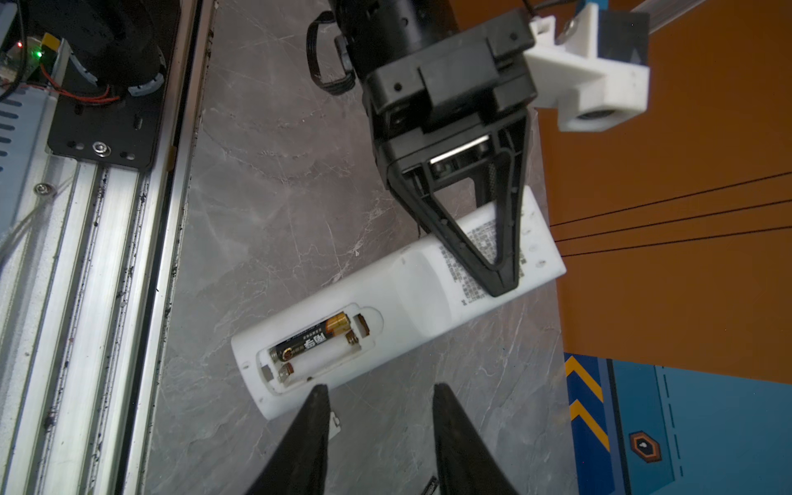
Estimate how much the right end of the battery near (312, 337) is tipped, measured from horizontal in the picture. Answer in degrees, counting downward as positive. -27
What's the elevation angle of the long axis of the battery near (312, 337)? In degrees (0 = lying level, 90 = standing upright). 37°
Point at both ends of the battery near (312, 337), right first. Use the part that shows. (348, 318) and (271, 358)
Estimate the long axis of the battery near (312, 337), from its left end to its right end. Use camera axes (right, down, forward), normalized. [0.90, -0.44, -0.05]
